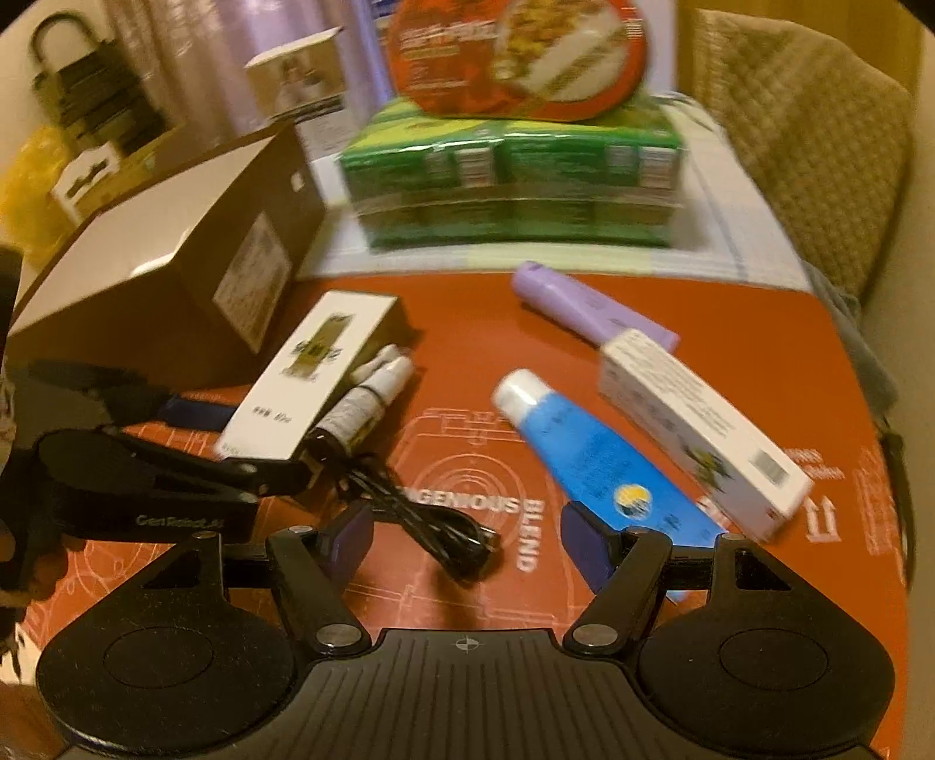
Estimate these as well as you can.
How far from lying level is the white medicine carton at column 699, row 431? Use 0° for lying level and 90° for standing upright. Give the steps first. Ends: lower column 785, row 524; upper column 605, row 344
Axis, upper to lower (right, down, forward): (0.52, 0.62, -0.59)
Up: (-0.16, -0.61, -0.78)
Result: 0°
